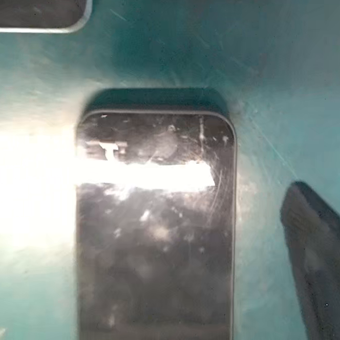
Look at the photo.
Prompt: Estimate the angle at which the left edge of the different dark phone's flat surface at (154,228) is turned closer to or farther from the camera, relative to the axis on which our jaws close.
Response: farther by 5°

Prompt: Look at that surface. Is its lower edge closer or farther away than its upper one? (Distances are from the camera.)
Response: farther away

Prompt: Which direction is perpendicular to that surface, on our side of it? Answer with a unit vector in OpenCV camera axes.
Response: [0.02, 0.46, -0.89]

